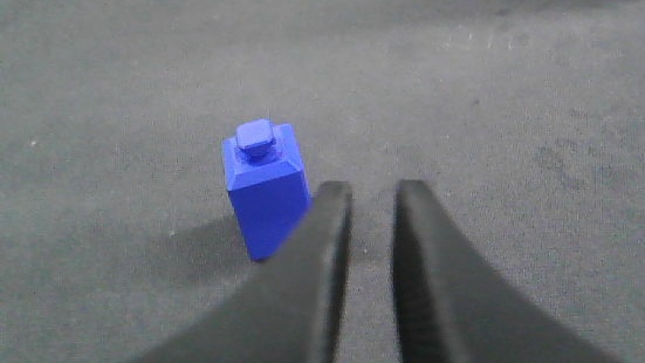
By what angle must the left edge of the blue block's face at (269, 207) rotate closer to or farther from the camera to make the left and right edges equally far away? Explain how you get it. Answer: Normal (right, down, forward): x=0.18, y=0.69, z=-0.70
Result: Turn it farther from the camera by 10°.
